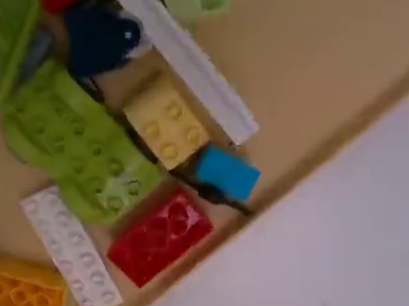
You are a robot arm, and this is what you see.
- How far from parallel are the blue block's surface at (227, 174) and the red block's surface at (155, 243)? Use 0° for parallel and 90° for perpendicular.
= 9°
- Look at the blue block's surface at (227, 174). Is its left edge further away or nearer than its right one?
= nearer
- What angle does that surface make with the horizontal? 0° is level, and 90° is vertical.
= 7°
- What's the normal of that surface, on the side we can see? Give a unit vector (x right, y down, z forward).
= [0.10, 0.08, -0.99]
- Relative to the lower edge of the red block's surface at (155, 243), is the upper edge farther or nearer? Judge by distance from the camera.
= nearer
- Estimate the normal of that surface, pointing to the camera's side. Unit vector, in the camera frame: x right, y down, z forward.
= [0.12, 0.24, -0.96]
